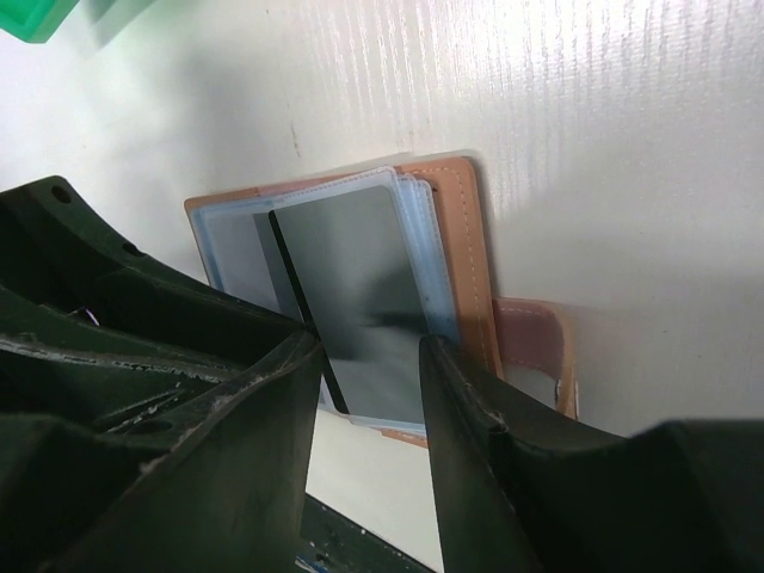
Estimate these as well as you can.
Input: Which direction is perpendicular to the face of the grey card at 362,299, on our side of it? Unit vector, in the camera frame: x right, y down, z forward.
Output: x=-0.59, y=0.35, z=-0.73
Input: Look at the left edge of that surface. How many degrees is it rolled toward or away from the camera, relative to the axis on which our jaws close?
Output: 37 deg away
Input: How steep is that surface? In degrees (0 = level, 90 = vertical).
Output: 4 deg
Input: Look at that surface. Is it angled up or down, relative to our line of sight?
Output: down
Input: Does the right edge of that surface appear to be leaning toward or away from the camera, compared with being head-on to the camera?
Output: toward
